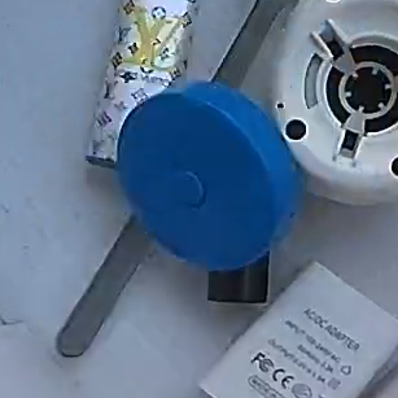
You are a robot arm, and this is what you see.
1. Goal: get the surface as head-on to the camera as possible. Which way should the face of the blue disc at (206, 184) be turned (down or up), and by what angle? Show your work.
Normal (right, down, forward): [-0.43, 0.47, -0.77]
Result: Turn it up by 30°.
